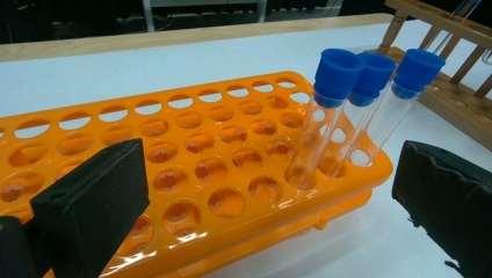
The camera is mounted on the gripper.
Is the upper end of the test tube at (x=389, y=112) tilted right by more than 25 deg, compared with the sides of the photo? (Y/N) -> Y
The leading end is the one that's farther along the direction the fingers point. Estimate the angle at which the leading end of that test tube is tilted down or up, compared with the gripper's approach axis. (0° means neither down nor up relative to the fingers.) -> Down by 61 deg
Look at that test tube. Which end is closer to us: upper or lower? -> The upper end
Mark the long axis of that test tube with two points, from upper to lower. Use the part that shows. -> (x=429, y=52) and (x=355, y=164)
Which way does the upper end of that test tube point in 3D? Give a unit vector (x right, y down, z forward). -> [0.10, -0.69, -0.72]
